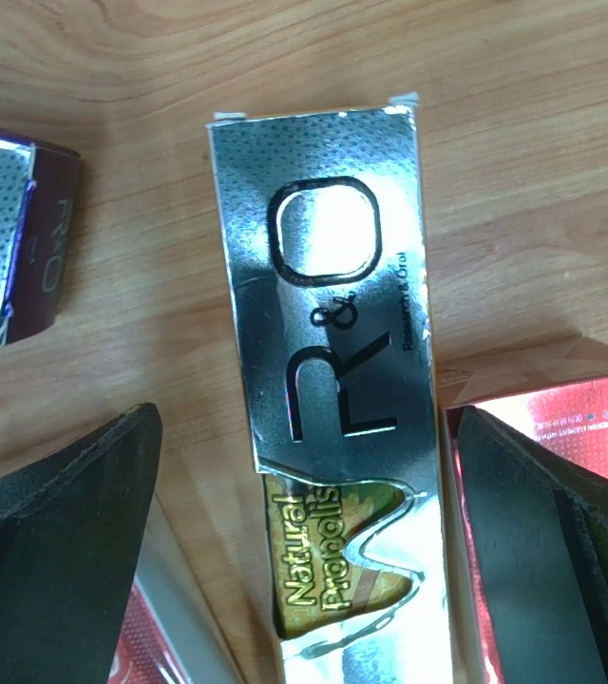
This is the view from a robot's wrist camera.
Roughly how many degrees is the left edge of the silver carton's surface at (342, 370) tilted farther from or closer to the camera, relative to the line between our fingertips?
Closer by 4°
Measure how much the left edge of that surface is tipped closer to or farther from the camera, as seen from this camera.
Closer by 7°
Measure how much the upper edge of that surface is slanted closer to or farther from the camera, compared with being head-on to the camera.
Closer by 15°
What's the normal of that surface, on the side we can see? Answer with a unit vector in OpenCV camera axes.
[0.05, 0.21, -0.98]
